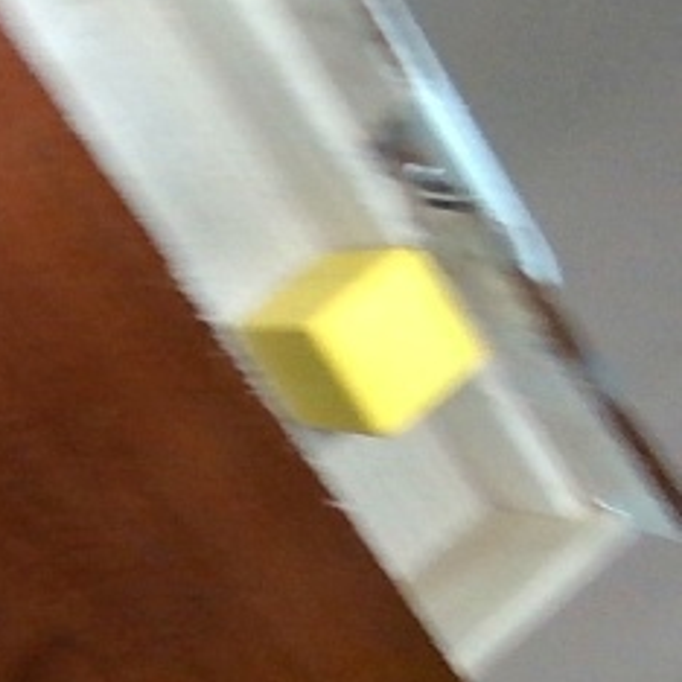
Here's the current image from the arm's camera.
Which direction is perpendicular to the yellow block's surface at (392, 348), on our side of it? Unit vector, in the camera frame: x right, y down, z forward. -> [0.54, 0.02, -0.84]
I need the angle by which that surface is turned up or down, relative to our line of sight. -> down by 2°
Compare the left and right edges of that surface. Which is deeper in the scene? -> the right edge
